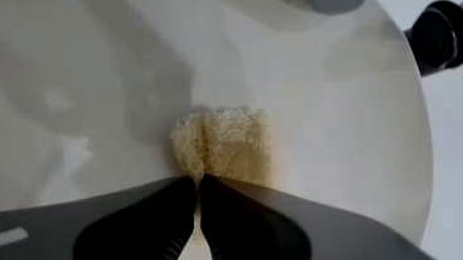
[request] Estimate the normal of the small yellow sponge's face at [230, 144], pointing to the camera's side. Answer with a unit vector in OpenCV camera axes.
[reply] x=0.32, y=0.22, z=-0.92
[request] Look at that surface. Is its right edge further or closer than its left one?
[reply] further
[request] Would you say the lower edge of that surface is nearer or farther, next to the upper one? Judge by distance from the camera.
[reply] farther
